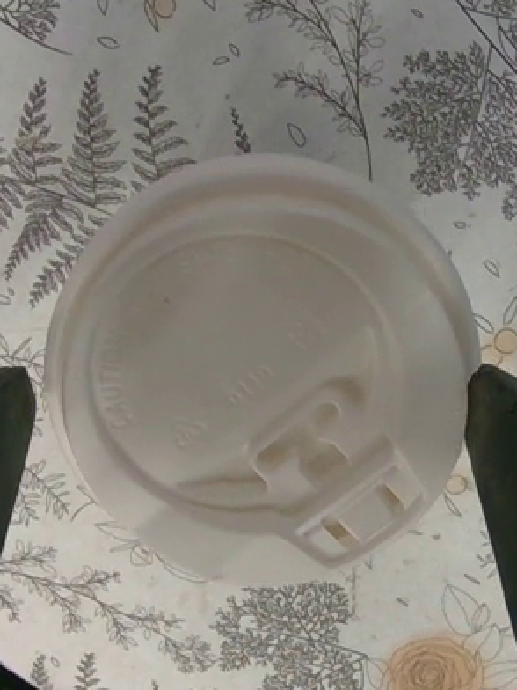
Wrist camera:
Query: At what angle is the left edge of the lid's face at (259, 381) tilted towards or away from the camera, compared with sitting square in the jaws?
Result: 2 degrees away
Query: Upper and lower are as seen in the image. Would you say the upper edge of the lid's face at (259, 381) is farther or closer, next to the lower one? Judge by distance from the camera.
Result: closer
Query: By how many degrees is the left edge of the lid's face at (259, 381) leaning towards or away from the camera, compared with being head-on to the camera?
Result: 1 degree away
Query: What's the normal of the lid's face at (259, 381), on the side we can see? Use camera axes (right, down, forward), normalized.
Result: (-0.02, 0.33, -0.94)
